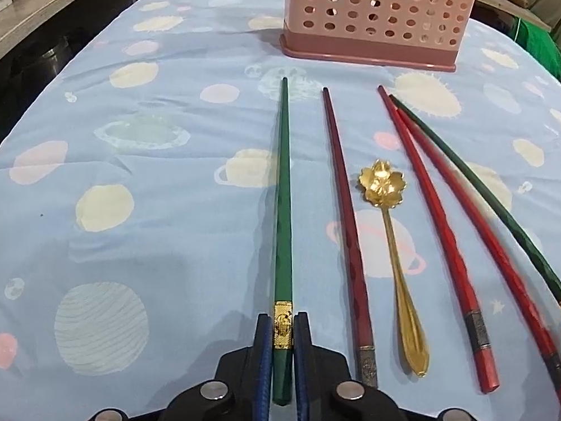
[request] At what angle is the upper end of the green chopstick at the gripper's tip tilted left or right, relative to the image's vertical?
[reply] 0 degrees
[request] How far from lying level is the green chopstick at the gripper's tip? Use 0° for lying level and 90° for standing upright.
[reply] 6 degrees
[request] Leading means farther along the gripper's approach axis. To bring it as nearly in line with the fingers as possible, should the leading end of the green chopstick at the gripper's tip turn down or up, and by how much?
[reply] turn it 33 degrees down
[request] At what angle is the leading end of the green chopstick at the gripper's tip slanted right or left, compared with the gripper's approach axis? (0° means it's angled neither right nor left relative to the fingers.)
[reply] 1 degree right
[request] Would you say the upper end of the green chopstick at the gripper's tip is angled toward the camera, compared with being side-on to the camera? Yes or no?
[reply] no
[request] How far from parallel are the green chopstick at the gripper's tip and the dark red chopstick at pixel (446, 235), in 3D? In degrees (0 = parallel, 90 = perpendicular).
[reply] 6 degrees
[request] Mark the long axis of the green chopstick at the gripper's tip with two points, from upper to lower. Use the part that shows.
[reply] (283, 77) and (282, 404)
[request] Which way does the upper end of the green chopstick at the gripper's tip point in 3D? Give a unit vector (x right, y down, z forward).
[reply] (0.01, -0.70, 0.71)
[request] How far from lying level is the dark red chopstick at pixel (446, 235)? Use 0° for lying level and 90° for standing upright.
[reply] 1 degree
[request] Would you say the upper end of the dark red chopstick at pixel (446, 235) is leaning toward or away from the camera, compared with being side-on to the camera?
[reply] away from the camera
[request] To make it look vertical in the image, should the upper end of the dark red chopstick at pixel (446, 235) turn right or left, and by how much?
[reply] turn it 20 degrees right
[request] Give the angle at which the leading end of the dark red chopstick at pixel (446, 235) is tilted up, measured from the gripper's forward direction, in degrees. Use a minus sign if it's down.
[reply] 38
